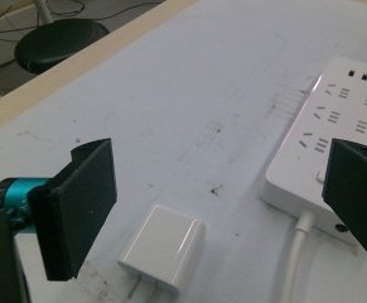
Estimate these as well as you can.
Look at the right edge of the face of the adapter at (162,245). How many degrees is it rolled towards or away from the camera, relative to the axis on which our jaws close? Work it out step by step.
Normal (right, down, forward): [-0.01, -0.64, -0.77]
Line between the fingertips: [1.00, 0.01, -0.04]
Result: 1 deg away
